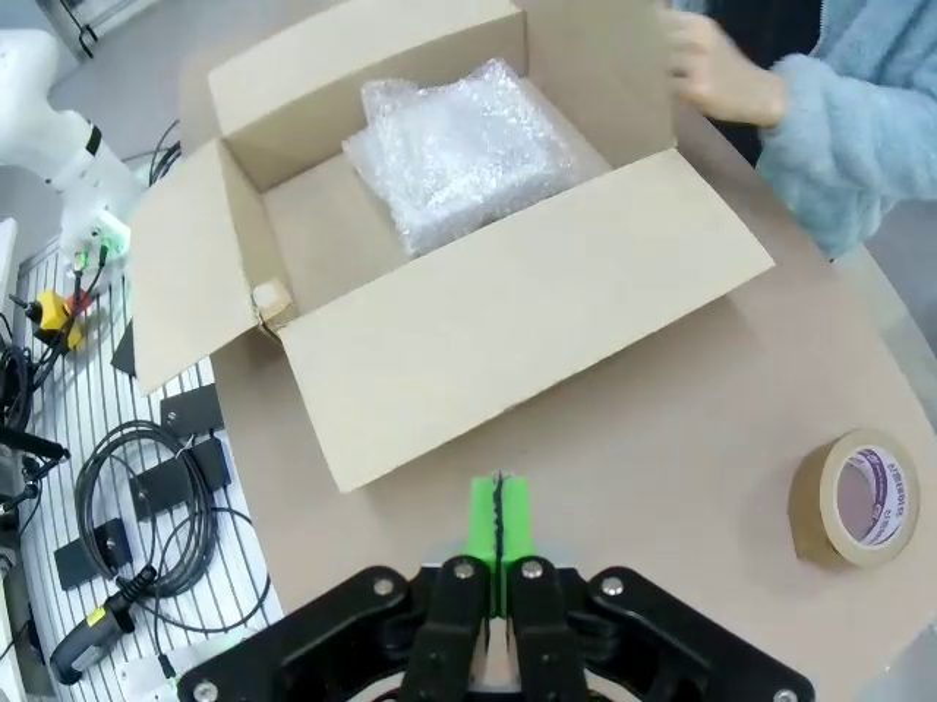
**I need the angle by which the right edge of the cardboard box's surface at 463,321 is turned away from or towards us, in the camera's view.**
8 deg towards

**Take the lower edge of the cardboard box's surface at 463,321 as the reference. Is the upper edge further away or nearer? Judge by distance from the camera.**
Further away

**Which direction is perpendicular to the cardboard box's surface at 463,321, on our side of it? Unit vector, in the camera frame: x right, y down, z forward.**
x=-0.11, y=-0.39, z=-0.91

